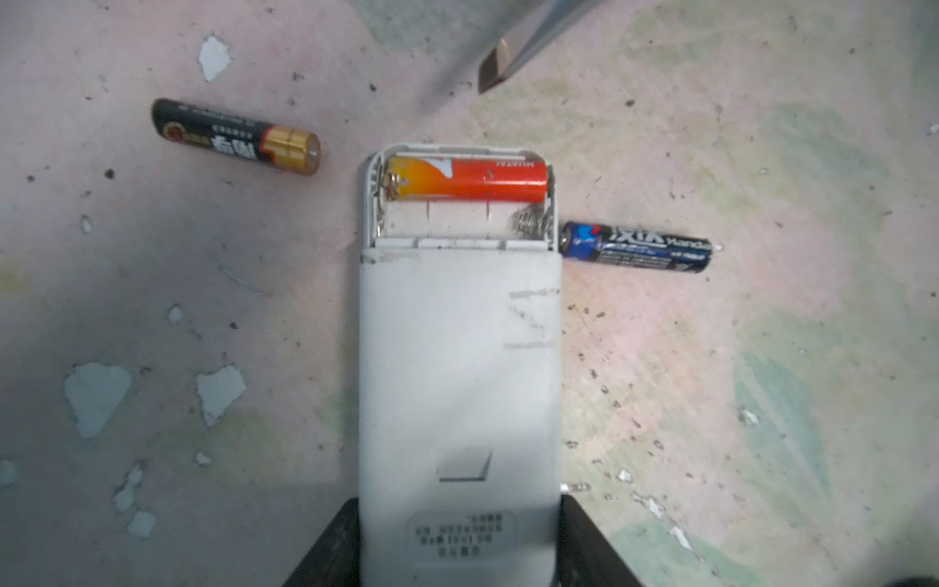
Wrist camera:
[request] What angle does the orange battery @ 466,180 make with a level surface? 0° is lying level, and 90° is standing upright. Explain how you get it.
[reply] Ends: right 548,181; left 384,178
Axis, left to right (right, down, forward): [1.00, 0.02, 0.04]
Up: [0.08, -0.10, -0.99]
Result: 2 deg.
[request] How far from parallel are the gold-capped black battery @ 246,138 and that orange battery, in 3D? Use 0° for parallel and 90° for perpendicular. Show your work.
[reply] Ends: left 151,115; right 320,157
Axis, right to left (right, down, forward): [-0.97, -0.23, -0.06]
Other ends: right 548,181; left 384,178
Other axis, left to right: [1.00, 0.02, 0.04]
Result: 12 deg.
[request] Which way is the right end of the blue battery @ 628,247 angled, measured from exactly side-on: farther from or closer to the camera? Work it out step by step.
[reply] Ends: right 710,258; left 559,237
Axis, left to right (right, down, forward): [0.99, 0.11, 0.11]
Result: Farther from the camera.
